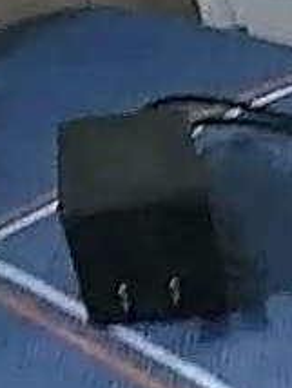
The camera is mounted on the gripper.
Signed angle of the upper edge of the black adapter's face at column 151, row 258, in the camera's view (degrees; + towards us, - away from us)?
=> 27
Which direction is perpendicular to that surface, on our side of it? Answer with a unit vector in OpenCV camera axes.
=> [0.10, 0.39, -0.91]
